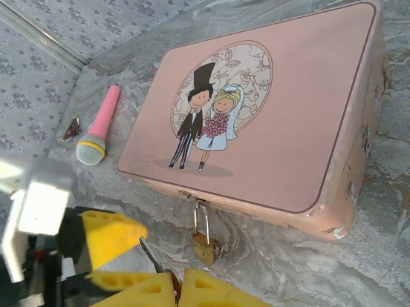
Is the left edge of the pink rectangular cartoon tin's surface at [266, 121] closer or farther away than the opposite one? farther away
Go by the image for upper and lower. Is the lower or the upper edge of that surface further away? the upper edge
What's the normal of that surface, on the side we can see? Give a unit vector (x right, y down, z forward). x=-0.56, y=-0.41, z=-0.72
